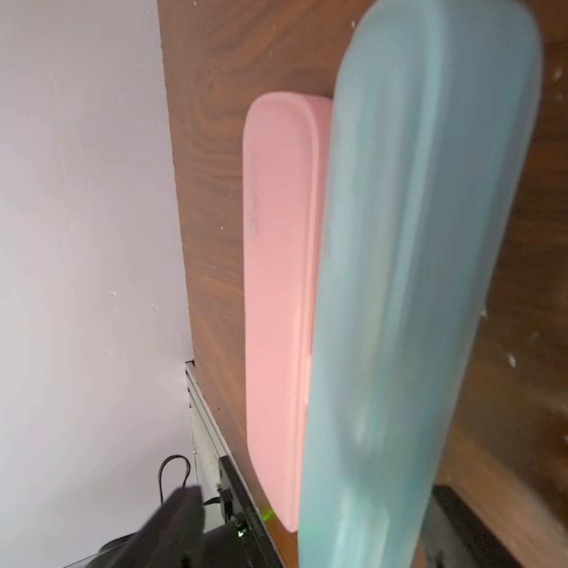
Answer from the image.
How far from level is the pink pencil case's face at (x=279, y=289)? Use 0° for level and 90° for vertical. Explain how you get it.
Normal (right, down, forward): (-0.89, 0.15, -0.44)
Up: (-0.90, 0.15, -0.42)
Result: 2 deg
